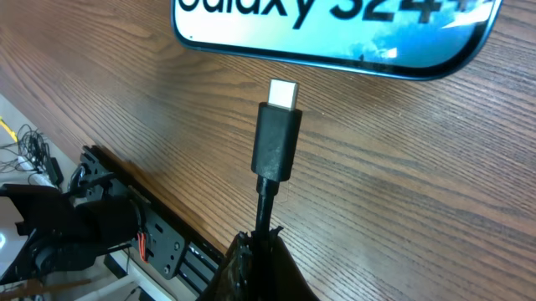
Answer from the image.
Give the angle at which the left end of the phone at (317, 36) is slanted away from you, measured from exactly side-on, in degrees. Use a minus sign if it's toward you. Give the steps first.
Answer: Ends: left (172, 24); right (484, 52)
Axis, right to left (right, down, forward): (-0.86, -0.27, 0.43)
Result: 27
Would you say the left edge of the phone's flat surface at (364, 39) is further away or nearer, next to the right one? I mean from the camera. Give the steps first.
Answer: Normal (right, down, forward): (-0.50, 0.18, -0.85)
Result: further away
